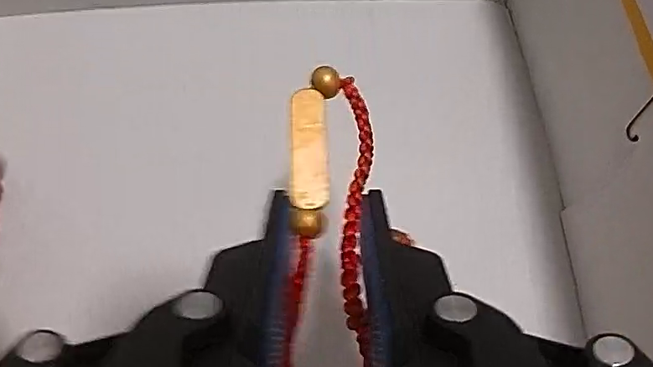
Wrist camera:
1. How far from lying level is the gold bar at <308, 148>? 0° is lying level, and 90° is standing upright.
6 deg
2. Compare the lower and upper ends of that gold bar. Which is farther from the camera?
upper
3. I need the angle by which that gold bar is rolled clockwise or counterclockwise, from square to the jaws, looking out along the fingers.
3 deg CCW
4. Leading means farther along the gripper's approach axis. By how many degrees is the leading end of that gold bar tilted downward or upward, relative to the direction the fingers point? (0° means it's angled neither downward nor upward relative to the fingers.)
48 deg up
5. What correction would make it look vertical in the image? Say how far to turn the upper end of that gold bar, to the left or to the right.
turn it 1 deg right
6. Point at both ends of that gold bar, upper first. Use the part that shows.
<307, 87> and <309, 210>
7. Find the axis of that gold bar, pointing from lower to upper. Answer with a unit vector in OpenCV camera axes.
[-0.03, -0.96, 0.27]
